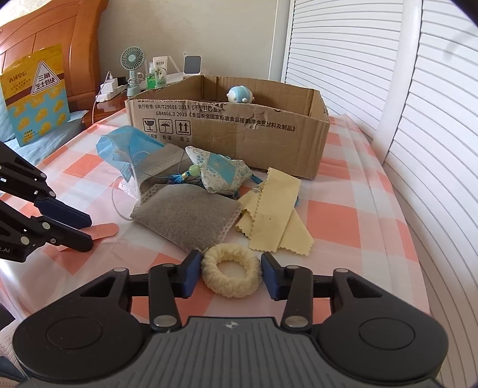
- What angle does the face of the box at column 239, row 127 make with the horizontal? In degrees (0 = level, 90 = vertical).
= 89 degrees
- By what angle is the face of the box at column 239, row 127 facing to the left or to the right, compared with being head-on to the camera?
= 15 degrees left
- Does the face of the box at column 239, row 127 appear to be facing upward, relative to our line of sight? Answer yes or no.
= No
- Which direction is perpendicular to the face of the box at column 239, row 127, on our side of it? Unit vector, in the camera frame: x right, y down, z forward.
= x=-0.24, y=0.59, z=-0.77
